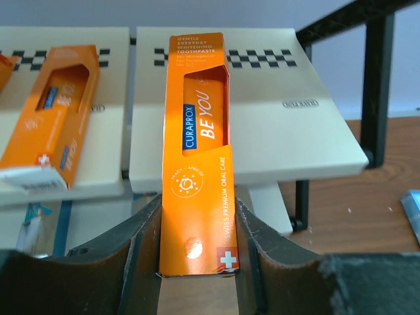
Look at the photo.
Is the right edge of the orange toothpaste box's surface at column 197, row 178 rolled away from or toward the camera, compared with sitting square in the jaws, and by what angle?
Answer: toward by 1°
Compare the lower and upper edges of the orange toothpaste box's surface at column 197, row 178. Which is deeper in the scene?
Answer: upper
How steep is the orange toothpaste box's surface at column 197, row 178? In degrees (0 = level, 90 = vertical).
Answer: 8°
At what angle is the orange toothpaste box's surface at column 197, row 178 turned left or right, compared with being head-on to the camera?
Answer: left by 4°
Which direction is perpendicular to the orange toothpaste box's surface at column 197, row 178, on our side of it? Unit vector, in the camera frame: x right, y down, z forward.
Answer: (-0.01, -0.49, -0.87)
